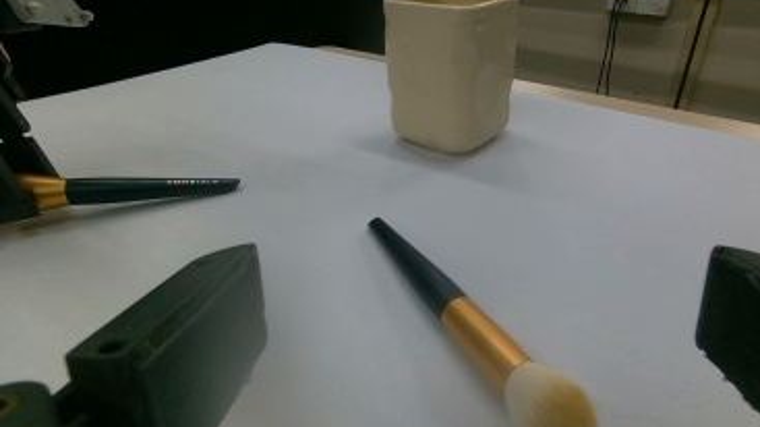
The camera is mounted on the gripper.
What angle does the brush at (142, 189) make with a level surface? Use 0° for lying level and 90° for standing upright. 11°
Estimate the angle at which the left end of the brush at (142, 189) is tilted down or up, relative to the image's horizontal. 2° down
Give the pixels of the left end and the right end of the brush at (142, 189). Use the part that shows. (21, 194) and (239, 185)
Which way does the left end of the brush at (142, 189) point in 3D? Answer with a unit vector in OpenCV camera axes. x=-0.94, y=0.07, z=-0.33
